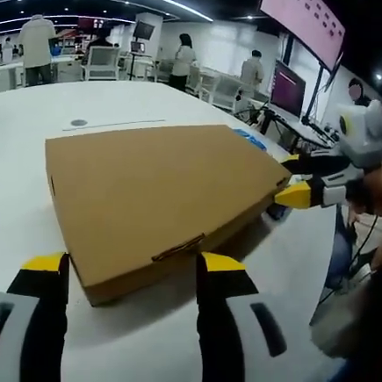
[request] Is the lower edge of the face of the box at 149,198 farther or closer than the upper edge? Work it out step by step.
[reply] Normal (right, down, forward): (0.33, -0.72, -0.61)
Result: closer
